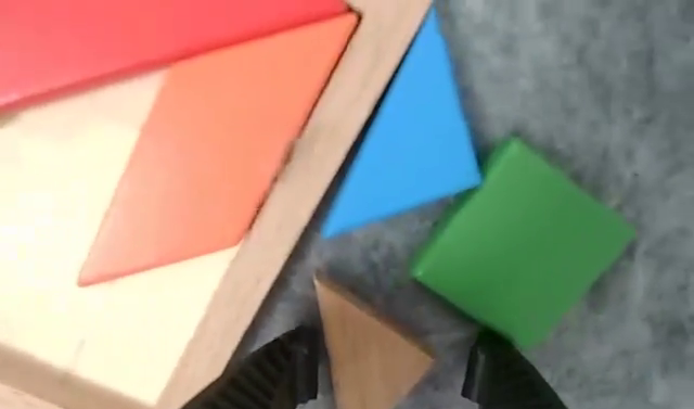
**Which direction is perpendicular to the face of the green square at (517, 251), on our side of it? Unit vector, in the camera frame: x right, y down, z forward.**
(0.00, 0.19, -0.98)

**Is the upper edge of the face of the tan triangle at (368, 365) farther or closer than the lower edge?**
closer

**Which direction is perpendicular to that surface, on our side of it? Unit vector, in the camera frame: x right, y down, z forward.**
(-0.03, 0.16, -0.99)

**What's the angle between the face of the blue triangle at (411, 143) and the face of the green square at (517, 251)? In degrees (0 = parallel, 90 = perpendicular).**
1 degree

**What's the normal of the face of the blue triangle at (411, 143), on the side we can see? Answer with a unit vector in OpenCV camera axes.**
(0.02, 0.18, -0.98)

